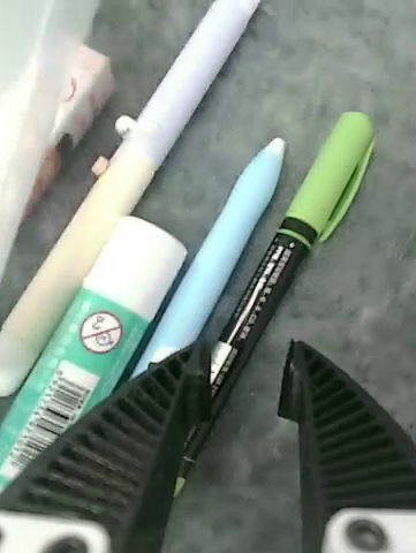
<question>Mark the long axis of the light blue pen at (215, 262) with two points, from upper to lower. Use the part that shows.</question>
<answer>(284, 140) and (145, 384)</answer>
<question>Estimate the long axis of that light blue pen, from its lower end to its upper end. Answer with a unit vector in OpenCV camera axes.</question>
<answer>(0.48, -0.84, 0.25)</answer>
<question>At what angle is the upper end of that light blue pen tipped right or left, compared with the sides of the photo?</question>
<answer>29° right.</answer>
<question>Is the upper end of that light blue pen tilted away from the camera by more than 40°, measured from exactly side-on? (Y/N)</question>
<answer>N</answer>
